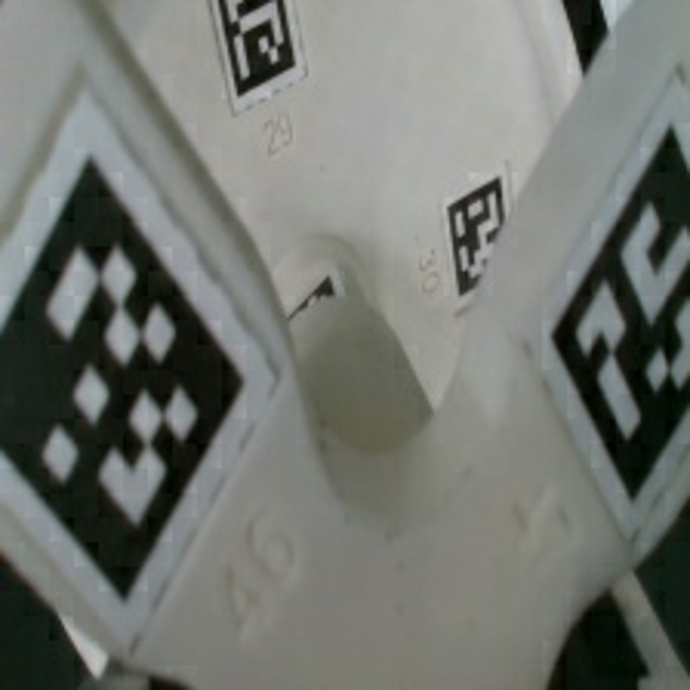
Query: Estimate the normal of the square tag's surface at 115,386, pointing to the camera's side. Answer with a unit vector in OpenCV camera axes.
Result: x=0.19, y=0.32, z=-0.93
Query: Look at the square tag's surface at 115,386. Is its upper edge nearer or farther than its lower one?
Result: nearer
